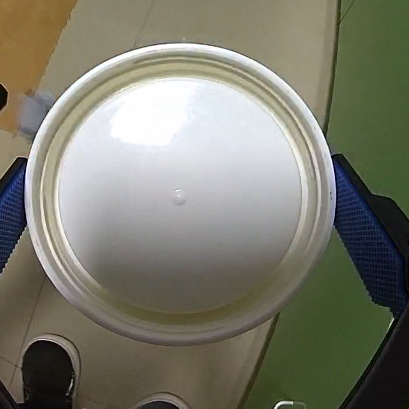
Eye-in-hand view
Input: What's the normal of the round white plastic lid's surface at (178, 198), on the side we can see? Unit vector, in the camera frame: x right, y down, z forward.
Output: (0.07, 0.04, -1.00)
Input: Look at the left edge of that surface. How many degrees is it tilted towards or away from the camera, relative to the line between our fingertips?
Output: 1 deg away
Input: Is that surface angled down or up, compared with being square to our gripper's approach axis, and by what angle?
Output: 35 deg up
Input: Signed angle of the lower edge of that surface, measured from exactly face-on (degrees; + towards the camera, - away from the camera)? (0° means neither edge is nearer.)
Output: -1
